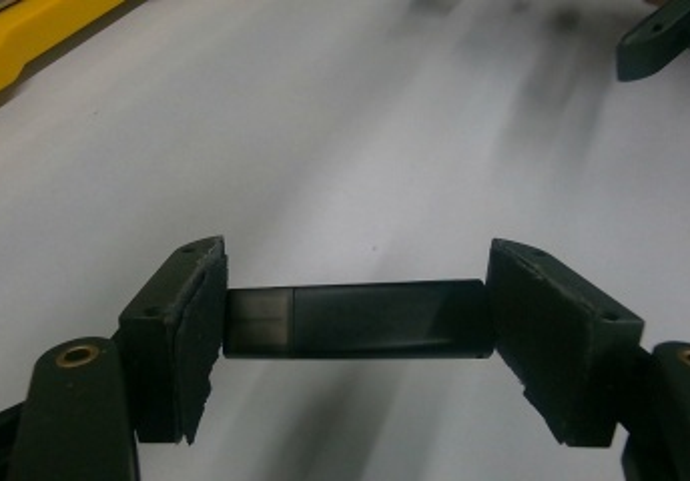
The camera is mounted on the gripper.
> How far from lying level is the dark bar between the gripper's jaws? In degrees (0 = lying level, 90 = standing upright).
8°.
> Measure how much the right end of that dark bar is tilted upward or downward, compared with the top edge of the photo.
1° upward.
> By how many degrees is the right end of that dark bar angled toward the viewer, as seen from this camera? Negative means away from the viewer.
-4
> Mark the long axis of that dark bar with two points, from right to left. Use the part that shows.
(490, 320) and (224, 324)
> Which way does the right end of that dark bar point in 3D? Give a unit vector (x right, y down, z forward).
x=1.00, y=-0.02, z=0.04
